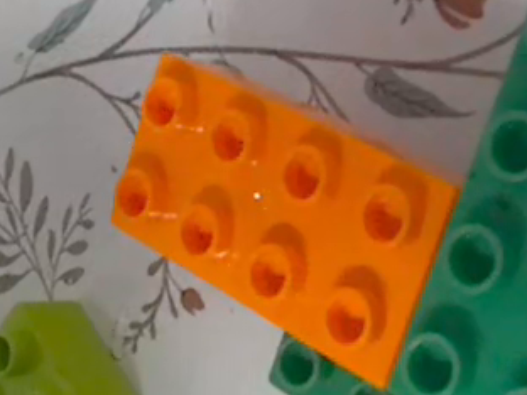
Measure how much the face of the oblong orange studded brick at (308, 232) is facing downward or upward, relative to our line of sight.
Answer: upward by 3°
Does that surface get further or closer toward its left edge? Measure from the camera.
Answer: further
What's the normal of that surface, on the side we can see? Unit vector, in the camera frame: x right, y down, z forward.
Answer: (-0.59, -0.06, -0.81)
